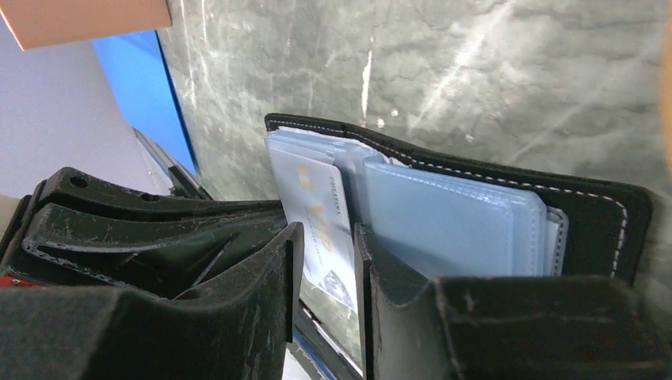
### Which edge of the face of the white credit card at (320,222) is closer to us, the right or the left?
The right edge.

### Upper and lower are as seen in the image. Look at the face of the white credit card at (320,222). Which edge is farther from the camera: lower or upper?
The lower edge.

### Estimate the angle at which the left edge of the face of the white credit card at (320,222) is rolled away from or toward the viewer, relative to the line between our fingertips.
46 degrees away from the viewer.

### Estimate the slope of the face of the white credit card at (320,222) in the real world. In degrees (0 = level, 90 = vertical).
2 degrees.

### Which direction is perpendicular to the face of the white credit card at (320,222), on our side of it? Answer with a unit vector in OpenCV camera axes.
[-0.73, 0.42, -0.53]

